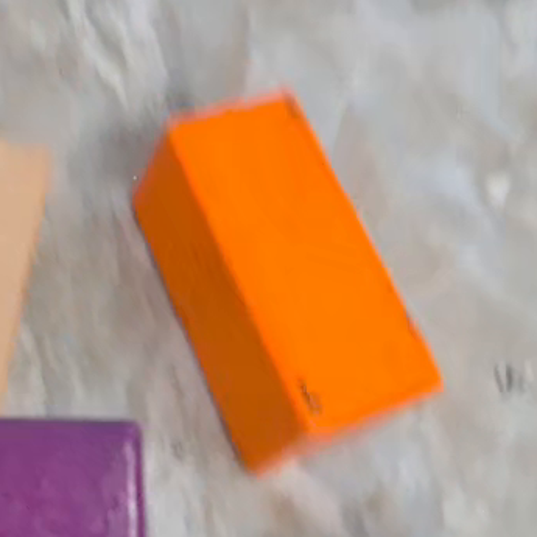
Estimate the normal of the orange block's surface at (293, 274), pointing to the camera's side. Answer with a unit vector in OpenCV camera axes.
(0.34, -0.38, -0.86)
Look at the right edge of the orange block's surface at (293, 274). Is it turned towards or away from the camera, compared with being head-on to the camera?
away
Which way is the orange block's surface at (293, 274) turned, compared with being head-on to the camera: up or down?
up
